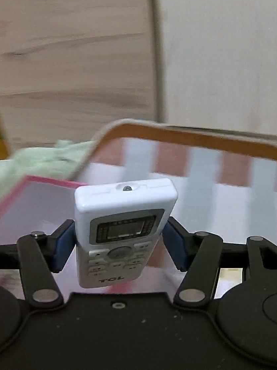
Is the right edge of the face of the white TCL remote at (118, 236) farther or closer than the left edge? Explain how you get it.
Normal (right, down, forward): (0.24, 0.68, -0.70)
Result: farther
